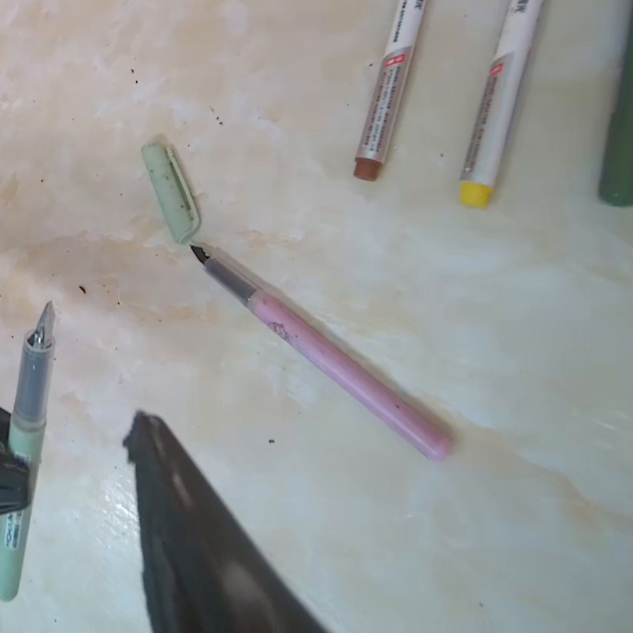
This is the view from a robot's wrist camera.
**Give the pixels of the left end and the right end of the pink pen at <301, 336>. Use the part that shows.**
<191, 247> and <447, 454>

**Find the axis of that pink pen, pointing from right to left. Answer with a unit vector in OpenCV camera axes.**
x=-0.78, y=-0.60, z=0.19

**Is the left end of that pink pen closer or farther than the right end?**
Farther.

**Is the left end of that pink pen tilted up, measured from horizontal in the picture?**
Yes.

